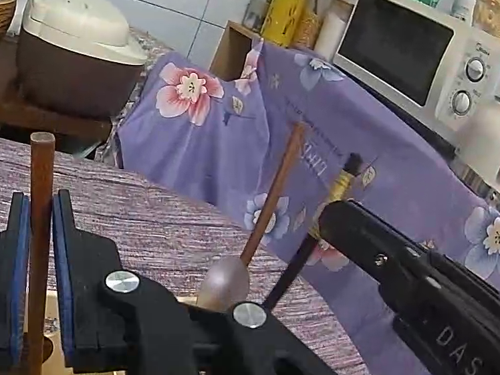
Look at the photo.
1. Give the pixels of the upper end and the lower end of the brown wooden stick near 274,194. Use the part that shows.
301,121 and 242,264
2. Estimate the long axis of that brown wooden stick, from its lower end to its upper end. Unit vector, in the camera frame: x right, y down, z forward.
x=0.39, y=-0.92, z=0.06
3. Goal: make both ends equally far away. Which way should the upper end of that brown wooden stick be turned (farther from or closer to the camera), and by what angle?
turn it closer to the camera by 4°
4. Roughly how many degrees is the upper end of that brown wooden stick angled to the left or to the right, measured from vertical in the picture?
right by 23°
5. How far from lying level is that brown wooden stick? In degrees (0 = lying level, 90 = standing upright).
62°
